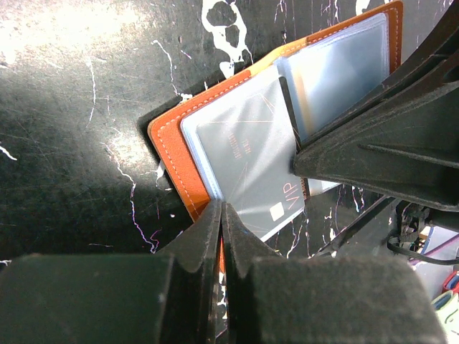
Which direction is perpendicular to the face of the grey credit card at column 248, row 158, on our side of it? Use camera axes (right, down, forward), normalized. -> x=0.49, y=0.32, z=-0.81
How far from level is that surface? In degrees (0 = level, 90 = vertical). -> 11 degrees.
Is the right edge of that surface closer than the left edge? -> No.
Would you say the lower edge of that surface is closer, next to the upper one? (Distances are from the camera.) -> No.
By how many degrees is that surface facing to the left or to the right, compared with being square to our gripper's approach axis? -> To the right by 31 degrees.
